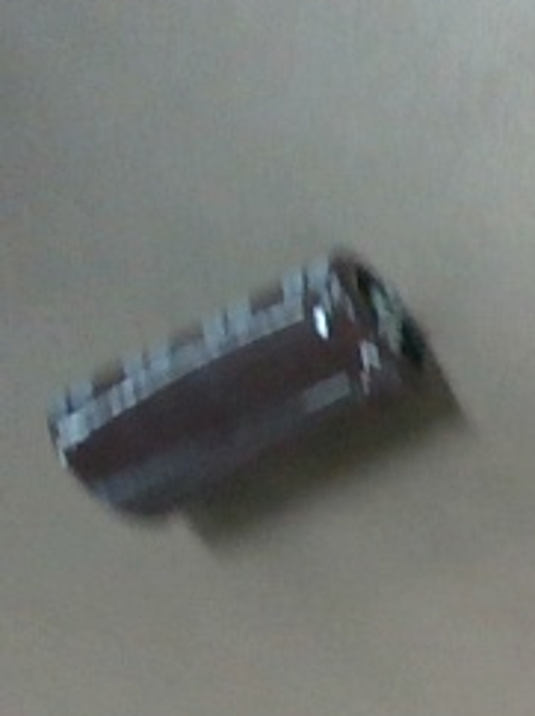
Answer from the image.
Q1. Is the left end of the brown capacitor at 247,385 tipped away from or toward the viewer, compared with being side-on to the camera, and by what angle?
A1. 22 deg away.

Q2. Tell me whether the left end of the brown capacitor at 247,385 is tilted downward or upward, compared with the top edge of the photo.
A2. Down.

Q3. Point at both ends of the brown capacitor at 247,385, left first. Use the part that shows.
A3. 76,476 and 401,302

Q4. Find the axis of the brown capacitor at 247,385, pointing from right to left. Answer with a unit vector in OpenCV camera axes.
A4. [-0.79, 0.51, 0.34]

